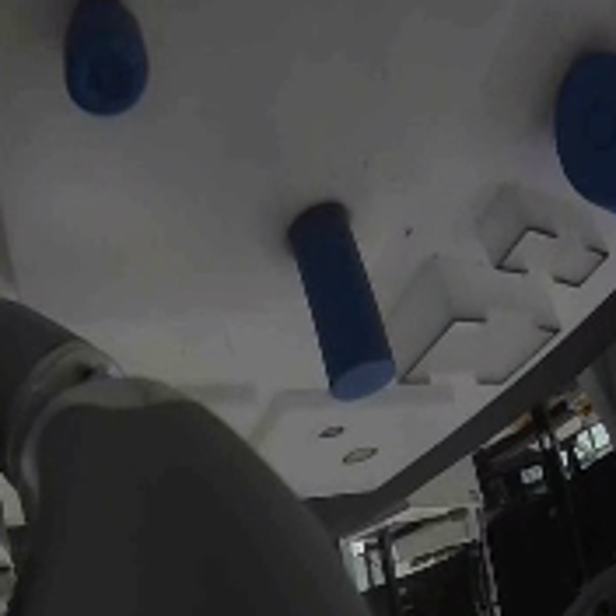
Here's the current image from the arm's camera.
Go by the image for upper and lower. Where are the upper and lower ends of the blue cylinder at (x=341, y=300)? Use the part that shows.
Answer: (x=310, y=207) and (x=368, y=394)
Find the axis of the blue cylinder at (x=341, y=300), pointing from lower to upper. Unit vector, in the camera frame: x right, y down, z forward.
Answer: x=-0.28, y=-0.83, z=0.49
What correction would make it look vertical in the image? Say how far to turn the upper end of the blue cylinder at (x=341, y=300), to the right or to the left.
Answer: turn it 17° right
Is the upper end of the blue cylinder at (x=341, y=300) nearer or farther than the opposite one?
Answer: farther
